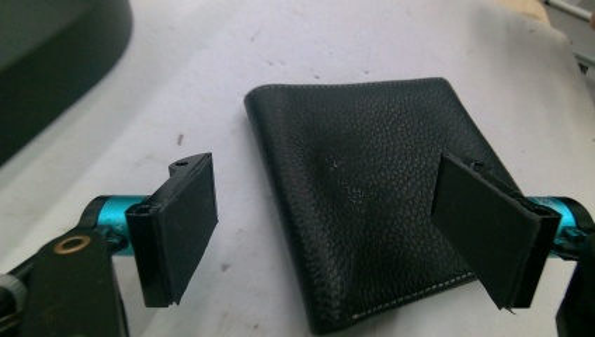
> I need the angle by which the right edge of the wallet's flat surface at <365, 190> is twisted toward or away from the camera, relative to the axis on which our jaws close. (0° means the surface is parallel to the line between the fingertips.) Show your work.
Normal (right, down, forward): [0.24, -0.49, -0.84]
Line between the fingertips: [1.00, 0.00, 0.00]
Result: 14° away
